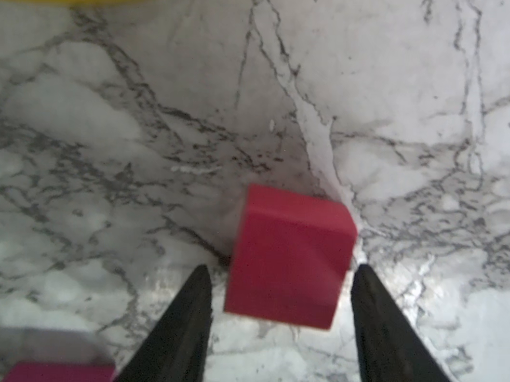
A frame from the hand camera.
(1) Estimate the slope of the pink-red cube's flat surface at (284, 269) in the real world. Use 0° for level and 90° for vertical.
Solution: 4°
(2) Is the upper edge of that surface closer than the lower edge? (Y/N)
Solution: Y
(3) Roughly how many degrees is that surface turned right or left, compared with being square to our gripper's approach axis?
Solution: Right by 5°
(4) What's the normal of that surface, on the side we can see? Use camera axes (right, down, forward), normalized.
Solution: x=0.02, y=0.35, z=-0.94
